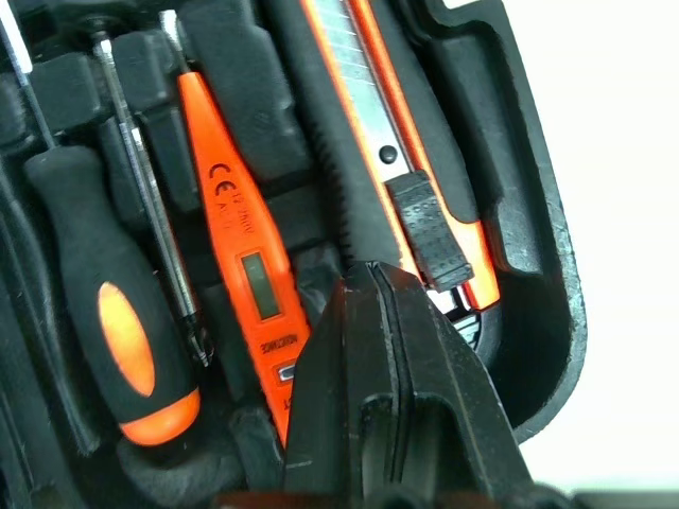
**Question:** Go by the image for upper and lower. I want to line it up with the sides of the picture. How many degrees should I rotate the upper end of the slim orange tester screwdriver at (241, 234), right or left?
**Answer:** turn it 17 deg right

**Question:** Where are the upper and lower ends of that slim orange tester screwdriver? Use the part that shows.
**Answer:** (172, 10) and (304, 435)

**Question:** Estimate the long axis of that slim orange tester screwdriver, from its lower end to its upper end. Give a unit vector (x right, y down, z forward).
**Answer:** (-0.31, -0.95, 0.05)

